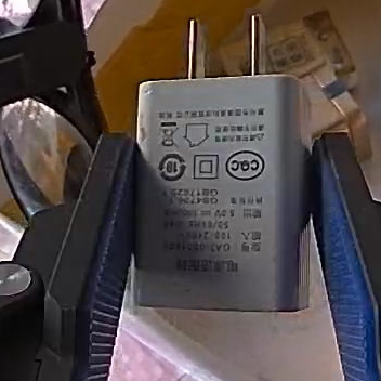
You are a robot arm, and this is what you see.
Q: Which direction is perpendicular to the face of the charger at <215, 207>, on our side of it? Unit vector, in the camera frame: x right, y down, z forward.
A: [-0.30, -0.09, -0.95]
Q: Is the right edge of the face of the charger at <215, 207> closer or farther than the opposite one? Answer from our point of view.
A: Closer.
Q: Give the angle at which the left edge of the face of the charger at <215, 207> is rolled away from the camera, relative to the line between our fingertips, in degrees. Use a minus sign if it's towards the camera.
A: 15
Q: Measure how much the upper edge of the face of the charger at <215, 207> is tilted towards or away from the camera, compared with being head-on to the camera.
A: 4° away from the camera.
